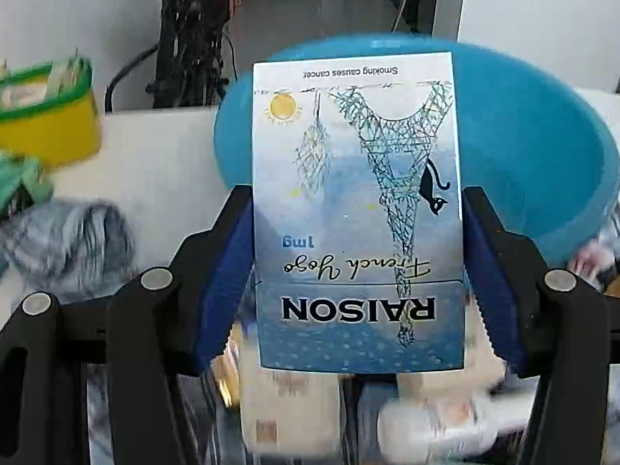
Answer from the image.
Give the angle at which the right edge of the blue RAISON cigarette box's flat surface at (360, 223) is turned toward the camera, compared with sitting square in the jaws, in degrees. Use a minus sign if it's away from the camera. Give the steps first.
Normal (right, down, forward): (-0.21, 0.09, -0.97)
Line between the fingertips: (1.00, 0.02, -0.09)
Result: 6
